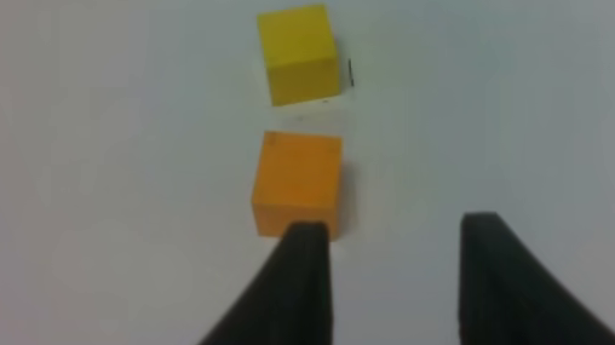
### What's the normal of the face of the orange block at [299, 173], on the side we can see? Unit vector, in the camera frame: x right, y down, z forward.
(-0.03, -0.50, -0.87)

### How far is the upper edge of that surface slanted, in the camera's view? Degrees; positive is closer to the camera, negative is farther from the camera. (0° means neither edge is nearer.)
-30

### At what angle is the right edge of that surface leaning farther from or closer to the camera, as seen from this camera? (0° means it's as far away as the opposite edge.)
Closer by 3°

